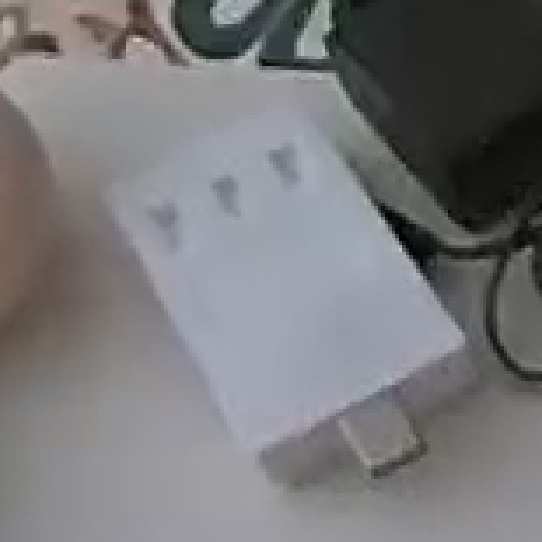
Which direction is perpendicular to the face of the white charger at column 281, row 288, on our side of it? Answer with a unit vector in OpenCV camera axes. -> (-0.27, -0.55, -0.79)
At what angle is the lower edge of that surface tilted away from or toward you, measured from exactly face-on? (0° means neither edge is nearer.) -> 34° toward
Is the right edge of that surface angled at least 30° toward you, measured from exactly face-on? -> no
